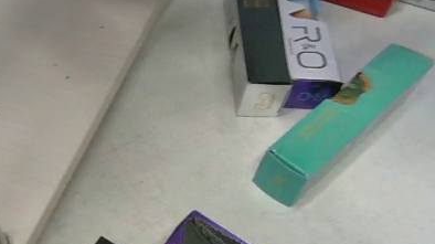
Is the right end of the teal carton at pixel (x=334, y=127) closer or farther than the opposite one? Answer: farther
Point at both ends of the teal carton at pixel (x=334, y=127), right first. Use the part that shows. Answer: (x=420, y=52) and (x=262, y=190)
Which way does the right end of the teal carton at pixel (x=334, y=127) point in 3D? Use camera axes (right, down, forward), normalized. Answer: x=0.65, y=-0.52, z=0.55
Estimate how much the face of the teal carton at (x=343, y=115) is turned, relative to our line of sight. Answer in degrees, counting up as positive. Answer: 43
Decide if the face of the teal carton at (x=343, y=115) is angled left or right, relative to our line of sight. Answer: right
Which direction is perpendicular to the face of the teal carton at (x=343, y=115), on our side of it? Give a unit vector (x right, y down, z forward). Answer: x=0.18, y=-0.63, z=-0.75
